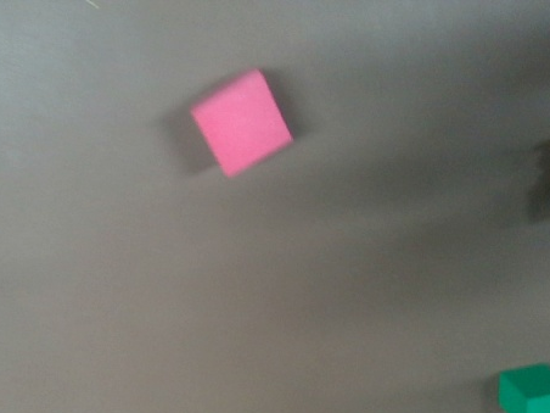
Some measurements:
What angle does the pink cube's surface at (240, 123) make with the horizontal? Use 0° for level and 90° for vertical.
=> 3 deg.
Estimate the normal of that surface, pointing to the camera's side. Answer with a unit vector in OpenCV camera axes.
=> x=0.13, y=0.26, z=-0.96
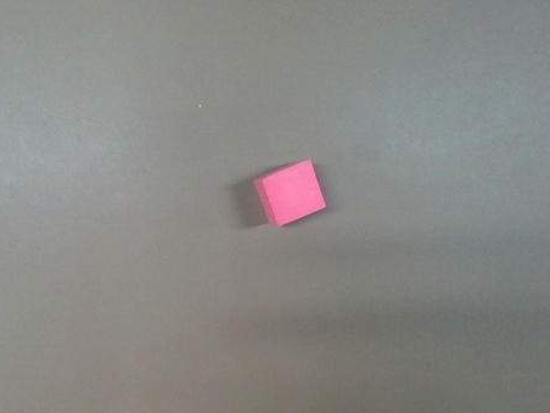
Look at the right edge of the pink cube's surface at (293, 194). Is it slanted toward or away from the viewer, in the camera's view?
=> Away from the viewer.
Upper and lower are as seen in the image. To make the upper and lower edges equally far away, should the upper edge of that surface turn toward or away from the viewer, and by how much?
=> 0 deg.
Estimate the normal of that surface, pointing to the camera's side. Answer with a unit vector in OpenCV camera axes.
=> x=0.13, y=0.03, z=-0.99
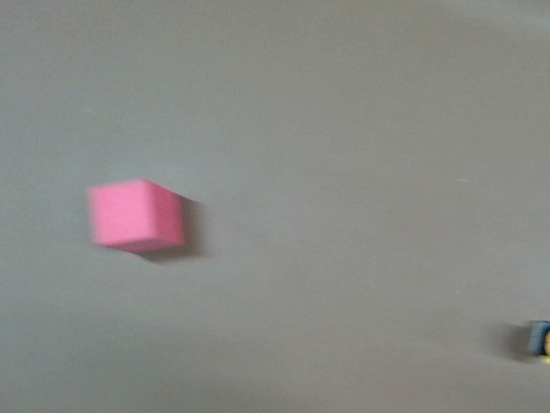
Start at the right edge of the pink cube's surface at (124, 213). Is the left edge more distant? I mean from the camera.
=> Yes.
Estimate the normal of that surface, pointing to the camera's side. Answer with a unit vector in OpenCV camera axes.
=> x=-0.33, y=-0.22, z=-0.92
